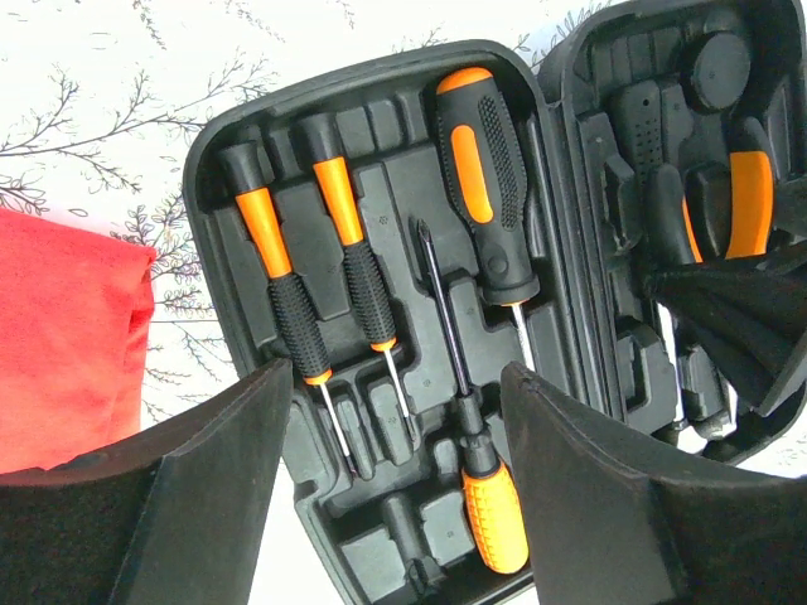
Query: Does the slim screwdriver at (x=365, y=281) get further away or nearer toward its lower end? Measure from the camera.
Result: Further away.
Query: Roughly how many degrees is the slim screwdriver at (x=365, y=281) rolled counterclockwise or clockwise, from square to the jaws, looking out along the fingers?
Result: Counterclockwise by 18°.
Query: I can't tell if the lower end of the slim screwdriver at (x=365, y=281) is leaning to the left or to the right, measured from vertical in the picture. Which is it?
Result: To the right.
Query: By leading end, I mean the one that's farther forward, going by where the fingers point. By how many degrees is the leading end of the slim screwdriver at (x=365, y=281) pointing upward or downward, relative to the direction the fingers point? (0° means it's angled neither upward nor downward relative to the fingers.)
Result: Upward by 59°.
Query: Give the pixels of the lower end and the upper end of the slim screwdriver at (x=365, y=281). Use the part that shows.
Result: (x=414, y=440) and (x=313, y=115)
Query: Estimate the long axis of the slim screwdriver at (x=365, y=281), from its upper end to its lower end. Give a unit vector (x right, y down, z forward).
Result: (0.26, 0.91, 0.31)
